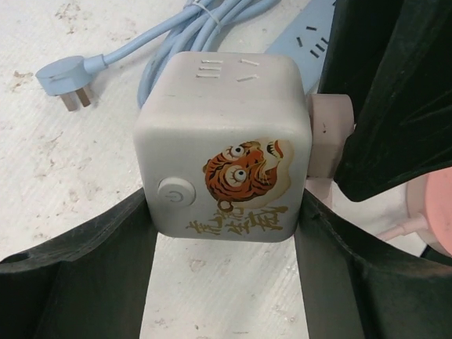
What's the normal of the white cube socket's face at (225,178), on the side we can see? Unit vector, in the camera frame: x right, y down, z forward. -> [-0.05, 0.62, -0.78]
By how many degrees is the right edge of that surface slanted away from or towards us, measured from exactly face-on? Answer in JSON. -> {"direction": "towards", "degrees": 4}
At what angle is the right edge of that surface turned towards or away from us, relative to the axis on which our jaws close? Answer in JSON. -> {"direction": "towards", "degrees": 1}
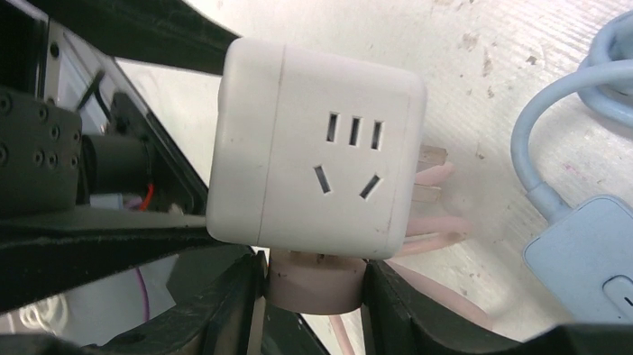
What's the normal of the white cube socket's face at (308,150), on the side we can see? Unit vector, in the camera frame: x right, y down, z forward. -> [0.11, 0.04, -0.99]
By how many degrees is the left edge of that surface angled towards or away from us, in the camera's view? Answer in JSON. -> {"direction": "towards", "degrees": 5}
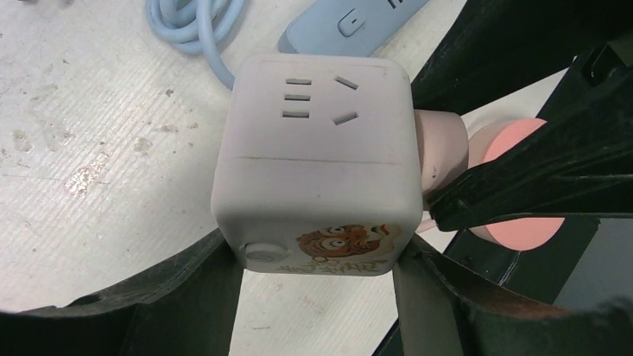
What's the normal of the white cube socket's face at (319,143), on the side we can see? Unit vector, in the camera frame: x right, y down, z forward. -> [0.02, -0.49, -0.87]
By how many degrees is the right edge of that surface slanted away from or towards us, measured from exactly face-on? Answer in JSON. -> {"direction": "away", "degrees": 2}
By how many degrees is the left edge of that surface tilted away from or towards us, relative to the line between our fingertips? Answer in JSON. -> {"direction": "towards", "degrees": 4}
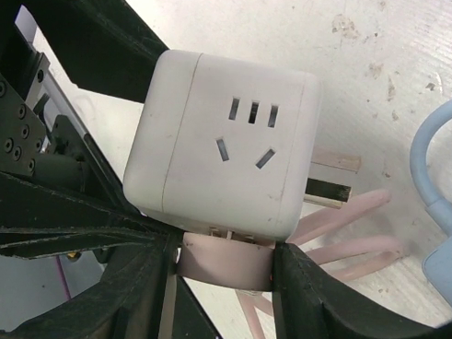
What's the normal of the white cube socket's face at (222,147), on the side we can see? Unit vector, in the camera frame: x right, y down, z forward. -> [-0.08, -0.25, -0.97]
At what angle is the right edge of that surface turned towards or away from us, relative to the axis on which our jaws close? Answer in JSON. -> {"direction": "towards", "degrees": 4}
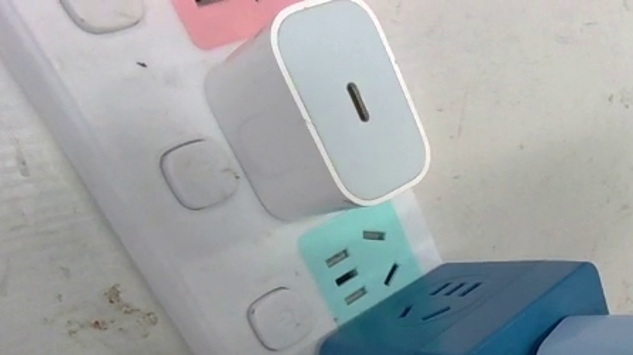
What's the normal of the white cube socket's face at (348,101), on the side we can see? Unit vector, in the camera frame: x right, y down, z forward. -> [0.41, -0.14, -0.90]
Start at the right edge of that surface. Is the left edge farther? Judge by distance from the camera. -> no
